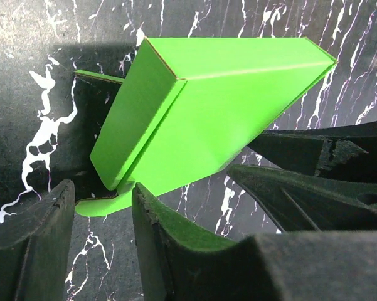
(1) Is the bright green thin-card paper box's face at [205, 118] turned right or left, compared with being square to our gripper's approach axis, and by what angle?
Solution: Right by 27°.
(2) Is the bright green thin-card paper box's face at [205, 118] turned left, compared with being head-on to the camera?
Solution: No.
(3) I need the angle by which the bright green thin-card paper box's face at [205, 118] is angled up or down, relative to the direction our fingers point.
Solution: Down by 8°.
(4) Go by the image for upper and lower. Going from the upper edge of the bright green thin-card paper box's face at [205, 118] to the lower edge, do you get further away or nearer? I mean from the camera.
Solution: Further away.
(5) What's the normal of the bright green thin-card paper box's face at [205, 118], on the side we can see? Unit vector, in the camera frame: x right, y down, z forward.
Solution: (0.57, 0.75, -0.33)
